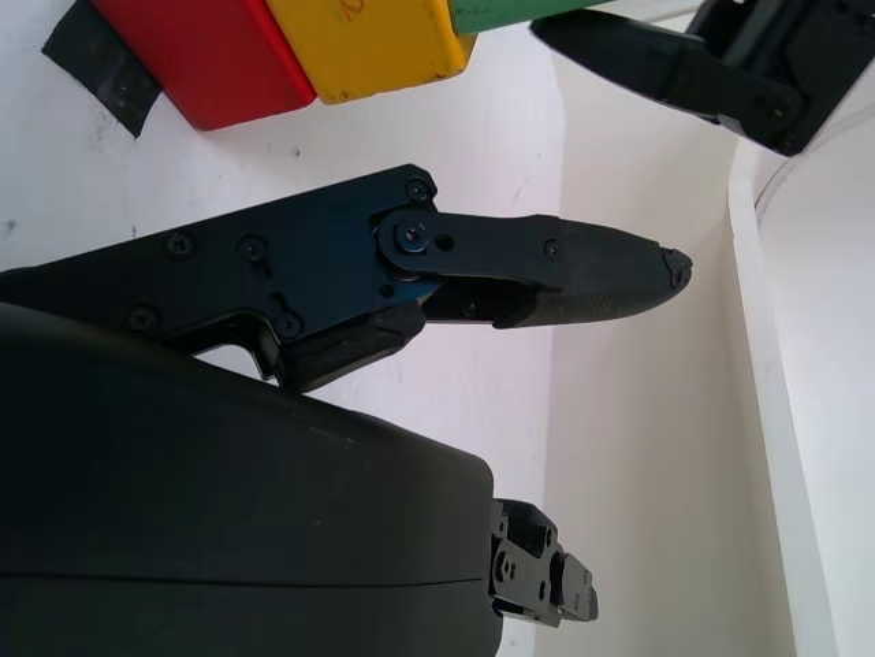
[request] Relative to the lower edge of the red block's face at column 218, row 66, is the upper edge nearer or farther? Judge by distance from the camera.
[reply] nearer
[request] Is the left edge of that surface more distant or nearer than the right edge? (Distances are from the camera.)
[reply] more distant
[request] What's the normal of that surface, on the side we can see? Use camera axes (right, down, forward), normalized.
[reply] (-0.19, 0.87, -0.46)
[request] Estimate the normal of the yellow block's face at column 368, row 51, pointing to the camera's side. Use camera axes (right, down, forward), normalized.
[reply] (-0.16, 0.87, -0.47)
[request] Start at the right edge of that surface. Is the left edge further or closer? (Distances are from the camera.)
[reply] further
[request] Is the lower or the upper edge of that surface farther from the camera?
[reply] the lower edge
